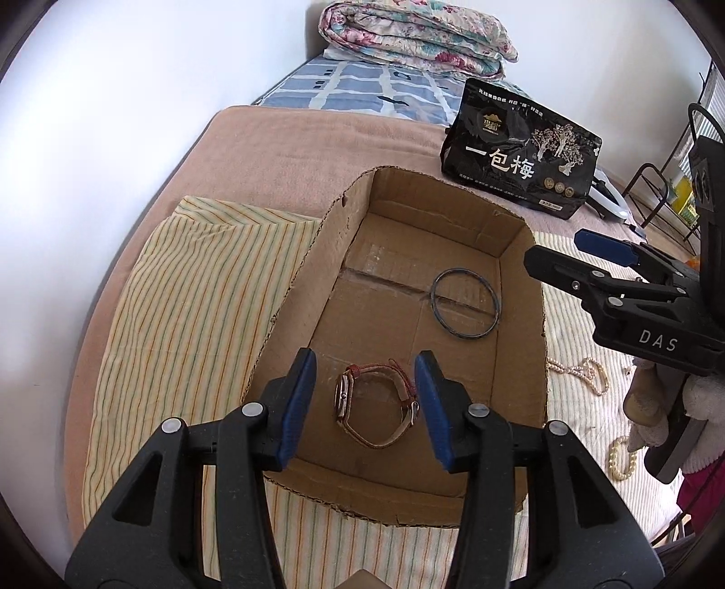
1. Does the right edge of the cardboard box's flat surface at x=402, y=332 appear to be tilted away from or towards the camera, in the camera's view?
away
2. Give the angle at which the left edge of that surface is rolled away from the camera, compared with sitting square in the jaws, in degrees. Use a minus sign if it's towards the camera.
-5
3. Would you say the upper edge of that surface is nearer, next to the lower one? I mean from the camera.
no
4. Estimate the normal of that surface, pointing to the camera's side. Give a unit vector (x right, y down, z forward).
[0.10, -0.50, -0.86]
